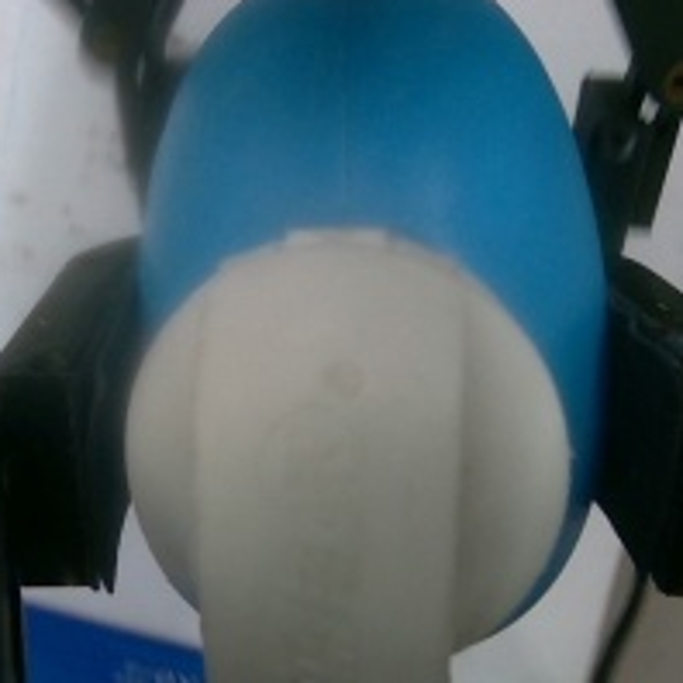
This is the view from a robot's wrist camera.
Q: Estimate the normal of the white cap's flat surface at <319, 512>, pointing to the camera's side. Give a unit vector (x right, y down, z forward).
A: [-0.01, 0.14, -0.99]
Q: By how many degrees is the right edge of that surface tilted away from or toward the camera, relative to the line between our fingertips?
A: 6° toward
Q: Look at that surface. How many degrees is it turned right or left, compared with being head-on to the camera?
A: 3° left
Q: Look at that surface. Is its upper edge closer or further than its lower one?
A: closer
